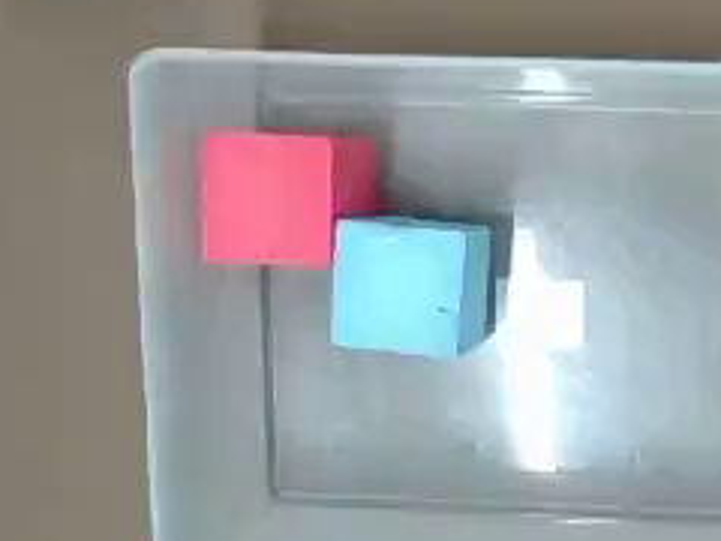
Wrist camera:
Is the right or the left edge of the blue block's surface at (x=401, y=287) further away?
Left
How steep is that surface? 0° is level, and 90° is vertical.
2°
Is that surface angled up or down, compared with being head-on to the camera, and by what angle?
5° down
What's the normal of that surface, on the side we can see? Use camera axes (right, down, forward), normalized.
[-0.30, 0.07, -0.95]
